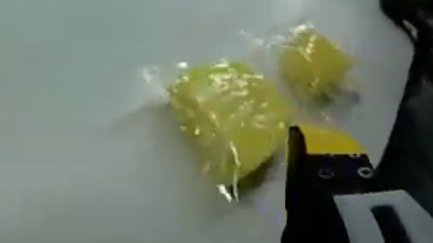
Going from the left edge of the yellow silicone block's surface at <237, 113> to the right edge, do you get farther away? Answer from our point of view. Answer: yes
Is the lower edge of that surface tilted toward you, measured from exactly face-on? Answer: yes
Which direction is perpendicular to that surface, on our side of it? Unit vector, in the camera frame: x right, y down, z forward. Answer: x=0.45, y=-0.48, z=-0.75
